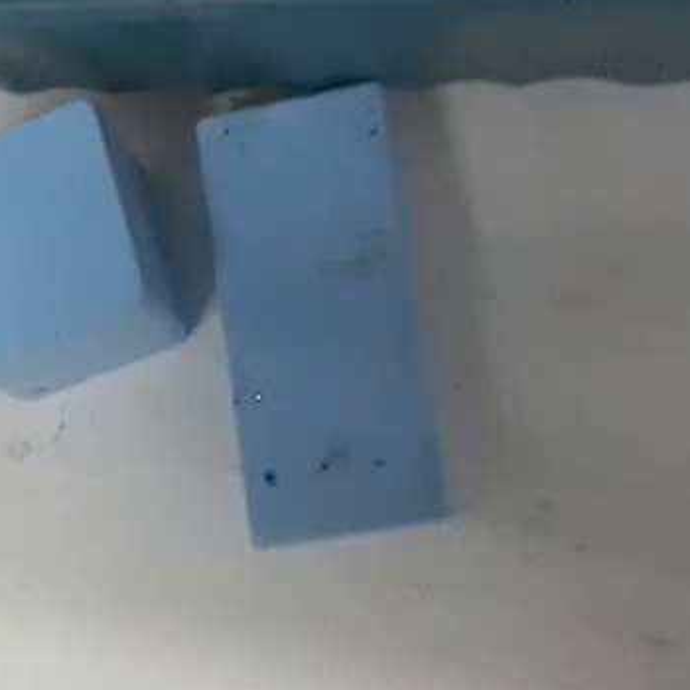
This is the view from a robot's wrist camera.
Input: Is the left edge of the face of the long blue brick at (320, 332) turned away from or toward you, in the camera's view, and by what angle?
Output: Away by 6°.
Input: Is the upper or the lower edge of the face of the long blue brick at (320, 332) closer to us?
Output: Lower.
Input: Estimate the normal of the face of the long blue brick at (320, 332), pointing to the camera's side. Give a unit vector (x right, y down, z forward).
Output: (-0.09, -0.15, -0.99)
